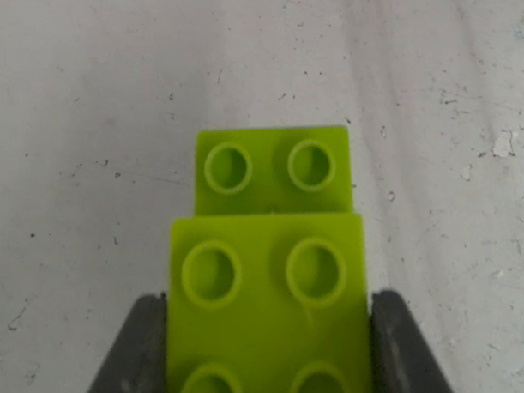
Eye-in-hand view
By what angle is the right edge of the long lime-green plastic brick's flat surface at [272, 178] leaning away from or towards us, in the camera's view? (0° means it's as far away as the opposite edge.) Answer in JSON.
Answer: {"direction": "towards", "degrees": 1}
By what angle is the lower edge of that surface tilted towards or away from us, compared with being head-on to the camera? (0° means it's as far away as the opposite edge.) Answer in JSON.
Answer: {"direction": "away", "degrees": 1}
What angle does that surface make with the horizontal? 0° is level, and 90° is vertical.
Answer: 5°
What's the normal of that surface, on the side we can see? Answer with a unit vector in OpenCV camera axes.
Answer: [-0.04, 0.04, -1.00]
